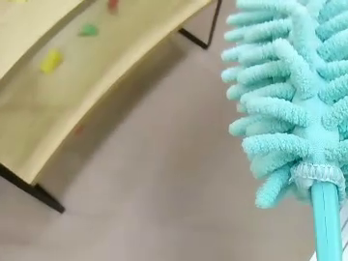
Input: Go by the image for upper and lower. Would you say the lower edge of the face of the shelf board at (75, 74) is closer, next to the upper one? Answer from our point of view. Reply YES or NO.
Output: YES
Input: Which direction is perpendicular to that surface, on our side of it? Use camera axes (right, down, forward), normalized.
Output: x=0.02, y=-0.39, z=-0.92
